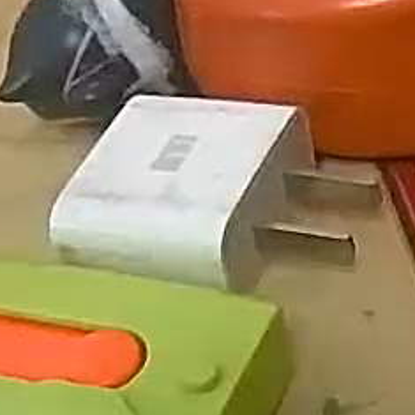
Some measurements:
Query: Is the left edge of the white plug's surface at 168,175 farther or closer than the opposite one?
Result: Farther
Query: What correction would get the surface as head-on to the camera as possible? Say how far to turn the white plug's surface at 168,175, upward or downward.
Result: Turn it downward by 48 deg
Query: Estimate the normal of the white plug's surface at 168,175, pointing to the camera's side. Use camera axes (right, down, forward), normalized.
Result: [-0.20, -0.71, -0.68]
